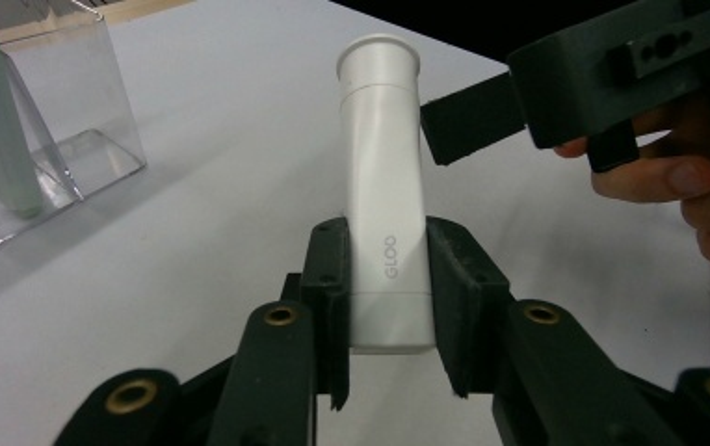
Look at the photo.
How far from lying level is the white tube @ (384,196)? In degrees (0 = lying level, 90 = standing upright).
23°
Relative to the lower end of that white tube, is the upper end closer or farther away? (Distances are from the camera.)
Farther away
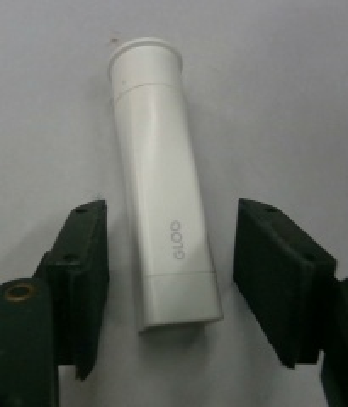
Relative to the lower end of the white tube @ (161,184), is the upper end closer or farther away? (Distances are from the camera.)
Farther away
